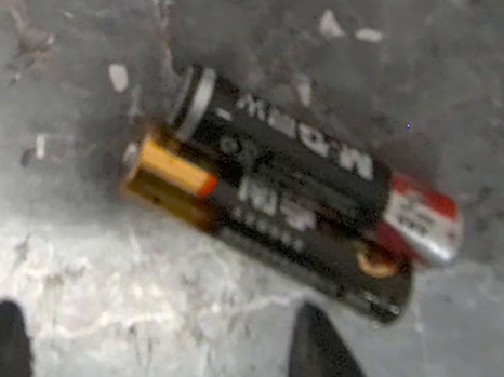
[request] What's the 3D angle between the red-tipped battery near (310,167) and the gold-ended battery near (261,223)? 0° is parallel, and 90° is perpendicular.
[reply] 3 deg
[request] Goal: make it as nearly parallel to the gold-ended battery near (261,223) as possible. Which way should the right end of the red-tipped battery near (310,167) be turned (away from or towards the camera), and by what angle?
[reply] Turn it away from the camera by 3 deg
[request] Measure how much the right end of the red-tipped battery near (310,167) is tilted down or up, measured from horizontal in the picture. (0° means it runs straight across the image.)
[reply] Down by 26 deg
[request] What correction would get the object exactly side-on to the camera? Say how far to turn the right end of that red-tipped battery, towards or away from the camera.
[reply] Turn it towards the camera by 16 deg
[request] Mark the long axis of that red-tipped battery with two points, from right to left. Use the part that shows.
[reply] (461,242) and (176,100)
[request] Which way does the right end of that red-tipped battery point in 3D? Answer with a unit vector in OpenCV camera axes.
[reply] [0.90, 0.39, 0.21]
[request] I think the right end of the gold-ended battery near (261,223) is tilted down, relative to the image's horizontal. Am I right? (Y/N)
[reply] Y
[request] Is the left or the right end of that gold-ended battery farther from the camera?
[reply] The right end
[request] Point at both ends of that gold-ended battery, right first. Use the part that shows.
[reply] (410,296) and (127,157)
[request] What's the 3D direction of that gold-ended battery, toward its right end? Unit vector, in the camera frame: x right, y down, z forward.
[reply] [0.89, 0.38, 0.26]
